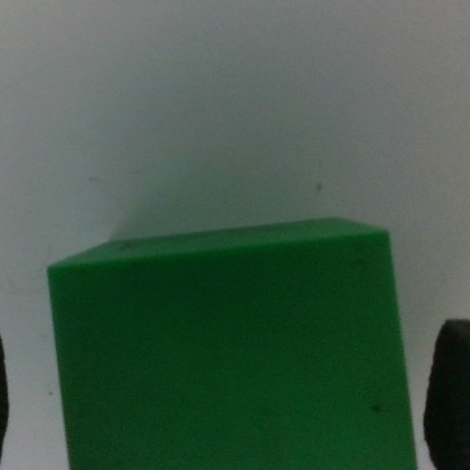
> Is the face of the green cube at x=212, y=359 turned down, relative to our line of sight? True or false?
true
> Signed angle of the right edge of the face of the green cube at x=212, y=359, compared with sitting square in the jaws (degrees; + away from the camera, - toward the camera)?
-2
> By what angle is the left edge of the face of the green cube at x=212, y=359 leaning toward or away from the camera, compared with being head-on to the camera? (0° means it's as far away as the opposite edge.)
1° toward
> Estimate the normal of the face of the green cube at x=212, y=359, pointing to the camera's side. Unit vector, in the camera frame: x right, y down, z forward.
[0.05, 0.09, -0.99]
